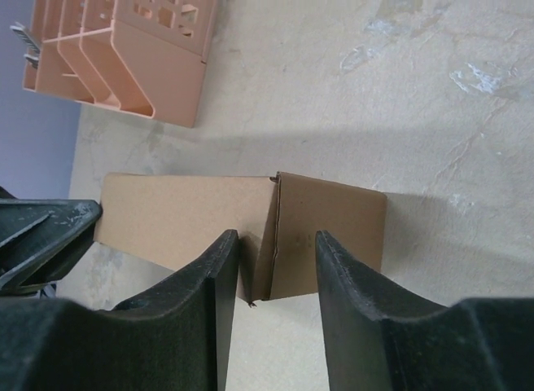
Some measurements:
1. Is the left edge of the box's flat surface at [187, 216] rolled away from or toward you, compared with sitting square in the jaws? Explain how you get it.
Normal (right, down, forward): x=-0.71, y=-0.16, z=-0.68
Line between the fingertips: x=1.00, y=0.00, z=-0.04
Result: Away.
